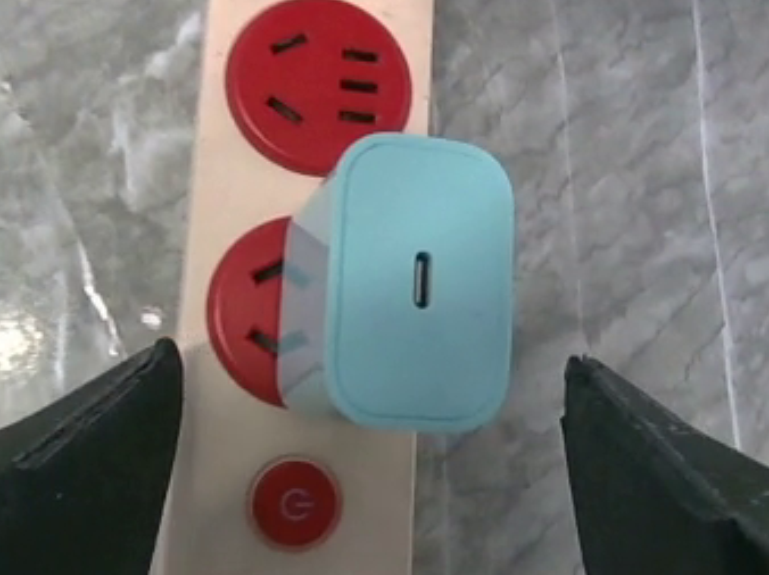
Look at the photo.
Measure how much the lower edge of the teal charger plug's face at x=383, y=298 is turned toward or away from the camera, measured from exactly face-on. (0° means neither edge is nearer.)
6 degrees toward the camera
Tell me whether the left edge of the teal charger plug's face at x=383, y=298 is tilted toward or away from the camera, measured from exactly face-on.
toward the camera
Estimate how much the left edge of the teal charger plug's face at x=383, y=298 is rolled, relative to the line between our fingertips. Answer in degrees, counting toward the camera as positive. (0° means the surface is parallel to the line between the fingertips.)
13
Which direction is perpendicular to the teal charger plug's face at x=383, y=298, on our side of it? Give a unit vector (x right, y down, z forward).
[0.19, -0.12, -0.97]
